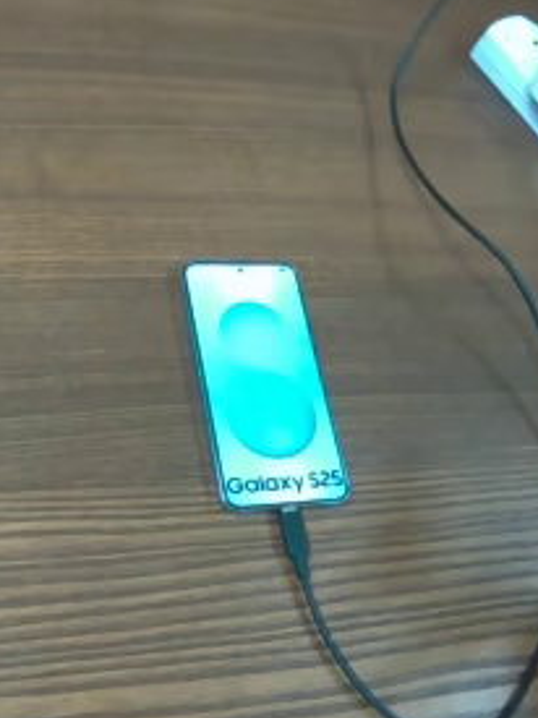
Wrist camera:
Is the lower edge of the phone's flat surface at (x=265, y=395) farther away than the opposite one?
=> No.
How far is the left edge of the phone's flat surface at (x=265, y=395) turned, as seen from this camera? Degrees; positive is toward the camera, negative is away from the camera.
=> 20
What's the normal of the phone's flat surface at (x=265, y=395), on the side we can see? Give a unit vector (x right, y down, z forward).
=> (0.31, -0.47, -0.82)
